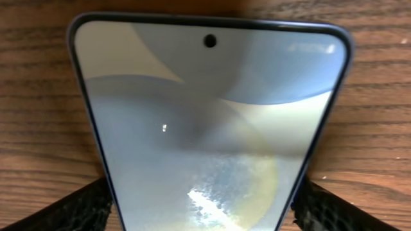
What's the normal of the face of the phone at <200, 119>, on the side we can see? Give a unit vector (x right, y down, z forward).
x=-0.01, y=0.46, z=-0.89
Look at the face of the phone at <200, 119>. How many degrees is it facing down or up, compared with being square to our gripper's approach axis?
Down by 1 degree.
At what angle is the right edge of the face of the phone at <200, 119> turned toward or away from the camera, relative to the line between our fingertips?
0 degrees.
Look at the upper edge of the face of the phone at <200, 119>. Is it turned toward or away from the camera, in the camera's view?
Toward the camera.
